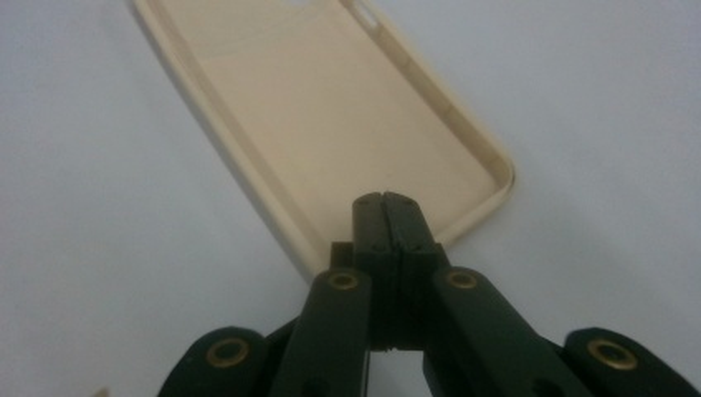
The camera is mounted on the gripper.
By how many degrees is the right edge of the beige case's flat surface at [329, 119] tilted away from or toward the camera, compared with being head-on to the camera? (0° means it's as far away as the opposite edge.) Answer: Away from the camera by 2°
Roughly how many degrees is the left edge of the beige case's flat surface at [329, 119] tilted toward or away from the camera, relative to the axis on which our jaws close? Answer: Toward the camera by 4°
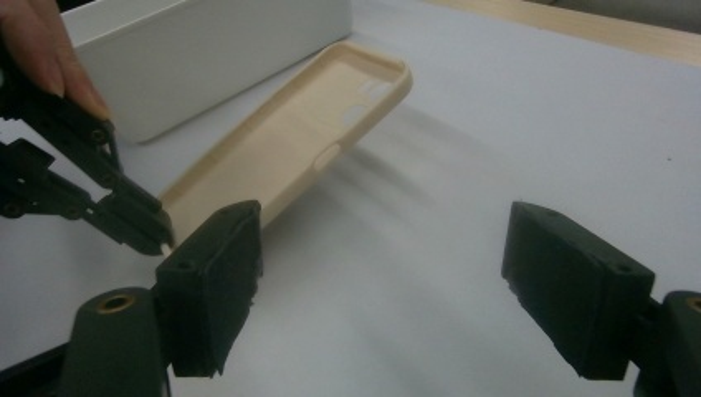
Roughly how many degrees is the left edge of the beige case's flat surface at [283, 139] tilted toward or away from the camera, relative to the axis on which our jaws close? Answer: Away from the camera by 22°
